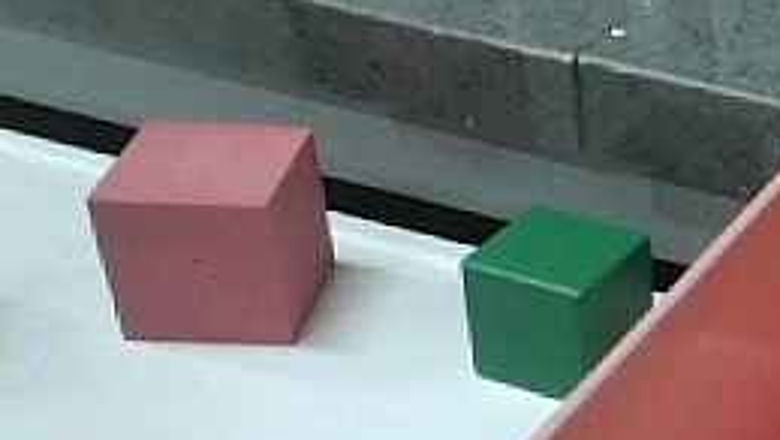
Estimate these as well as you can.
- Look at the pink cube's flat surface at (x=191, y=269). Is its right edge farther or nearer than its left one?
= nearer
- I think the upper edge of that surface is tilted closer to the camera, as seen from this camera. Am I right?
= yes
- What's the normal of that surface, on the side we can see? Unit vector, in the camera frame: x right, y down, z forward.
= x=-0.24, y=0.50, z=-0.83
